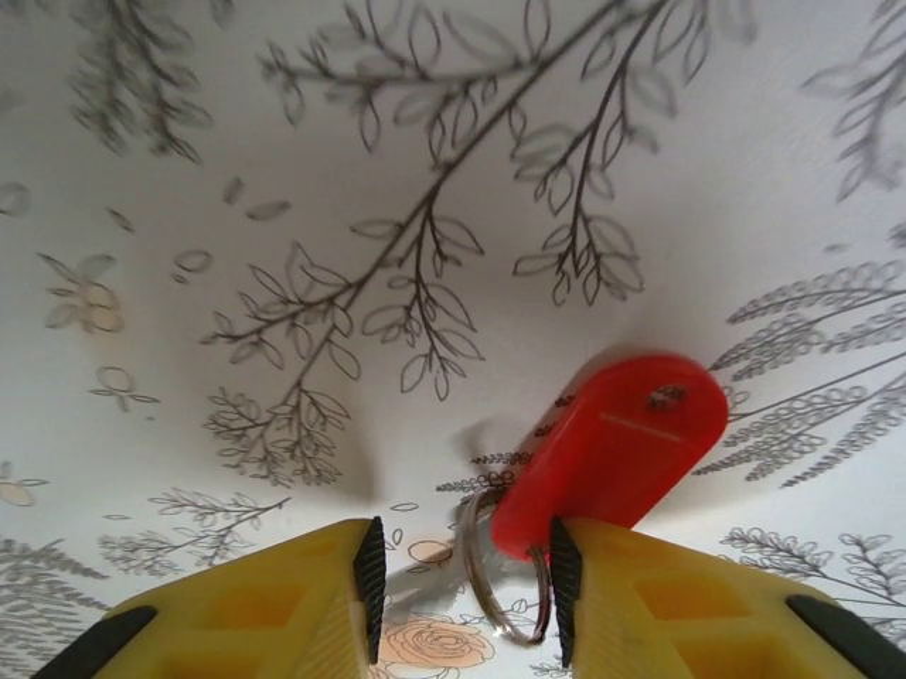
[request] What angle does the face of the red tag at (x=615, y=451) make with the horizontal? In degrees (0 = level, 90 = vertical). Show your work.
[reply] Normal (right, down, forward): x=-0.12, y=0.56, z=-0.82
Up: x=-0.12, y=0.61, z=-0.78
Result: 4°.
